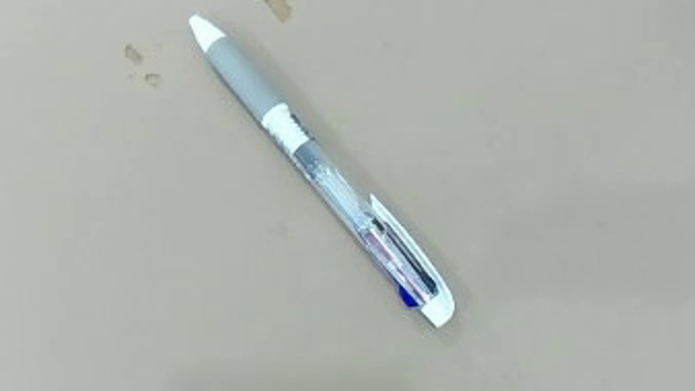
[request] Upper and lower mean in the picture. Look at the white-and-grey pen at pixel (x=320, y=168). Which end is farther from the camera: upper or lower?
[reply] upper
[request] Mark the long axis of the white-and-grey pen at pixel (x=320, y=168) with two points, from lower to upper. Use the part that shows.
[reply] (x=449, y=318) and (x=189, y=19)
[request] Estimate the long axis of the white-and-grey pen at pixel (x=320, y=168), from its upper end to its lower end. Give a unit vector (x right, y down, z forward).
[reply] (0.64, 0.73, -0.24)
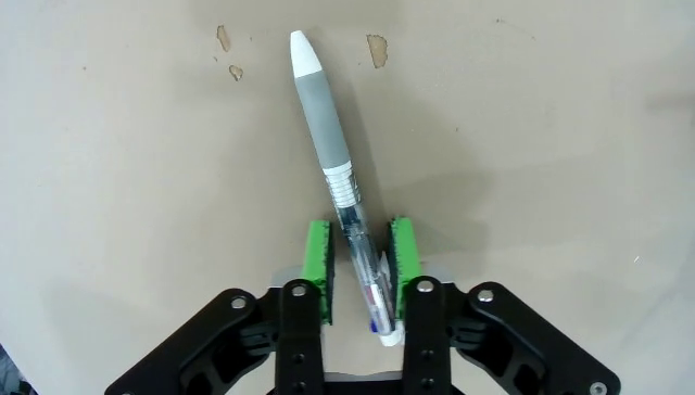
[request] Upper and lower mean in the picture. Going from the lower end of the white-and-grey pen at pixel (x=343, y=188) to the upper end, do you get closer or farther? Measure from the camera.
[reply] closer
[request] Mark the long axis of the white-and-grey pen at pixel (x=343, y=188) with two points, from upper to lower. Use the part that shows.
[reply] (x=296, y=31) and (x=391, y=344)
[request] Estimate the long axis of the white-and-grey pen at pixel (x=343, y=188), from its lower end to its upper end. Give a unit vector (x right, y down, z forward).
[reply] (-0.27, -0.90, -0.34)
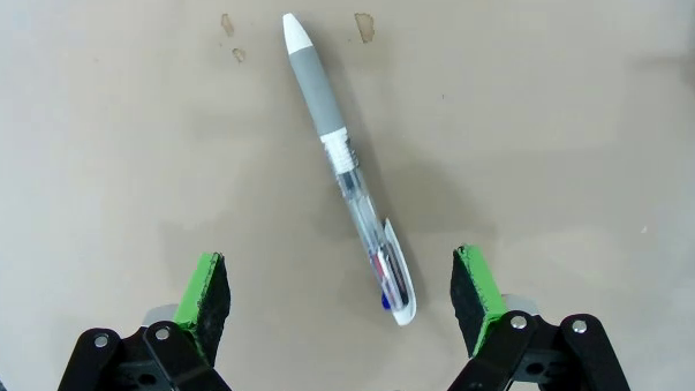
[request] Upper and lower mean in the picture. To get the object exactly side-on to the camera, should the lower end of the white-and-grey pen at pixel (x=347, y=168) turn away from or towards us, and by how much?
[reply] turn it 11 deg towards us
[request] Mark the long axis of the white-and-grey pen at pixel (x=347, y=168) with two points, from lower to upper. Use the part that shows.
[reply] (x=409, y=323) and (x=284, y=15)
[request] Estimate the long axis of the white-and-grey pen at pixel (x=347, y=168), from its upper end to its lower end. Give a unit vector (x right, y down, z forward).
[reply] (0.37, 0.90, 0.22)
